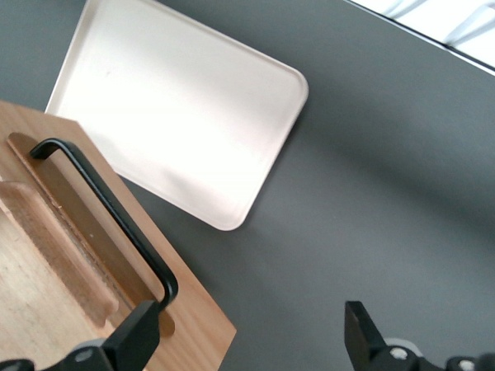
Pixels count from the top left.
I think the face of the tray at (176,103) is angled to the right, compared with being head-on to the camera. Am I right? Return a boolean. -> false
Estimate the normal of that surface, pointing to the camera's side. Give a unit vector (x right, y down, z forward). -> [-0.19, 0.04, -0.98]
